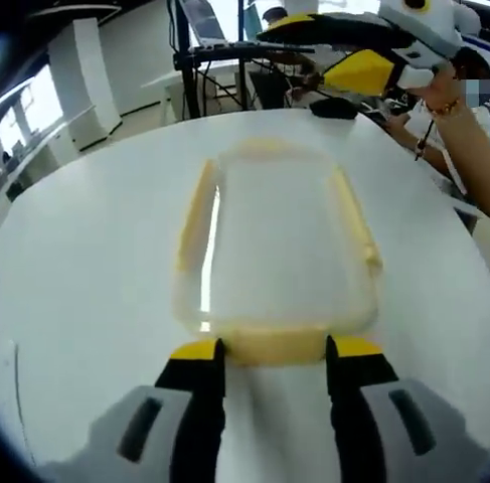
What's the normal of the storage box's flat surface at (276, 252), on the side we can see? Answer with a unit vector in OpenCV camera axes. [-0.12, -0.59, -0.80]
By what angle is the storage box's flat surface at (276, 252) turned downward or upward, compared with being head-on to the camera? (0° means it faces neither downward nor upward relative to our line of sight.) 33° up.
